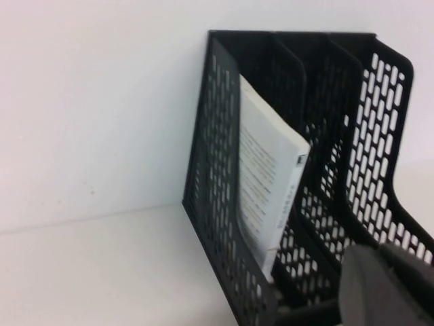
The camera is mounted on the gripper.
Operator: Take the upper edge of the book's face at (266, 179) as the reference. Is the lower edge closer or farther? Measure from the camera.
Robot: Farther.
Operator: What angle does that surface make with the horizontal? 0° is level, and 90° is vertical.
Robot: 90 degrees.
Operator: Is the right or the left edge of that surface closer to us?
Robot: The right edge.
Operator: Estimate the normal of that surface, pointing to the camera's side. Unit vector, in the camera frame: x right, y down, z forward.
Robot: (-0.87, 0.18, -0.46)
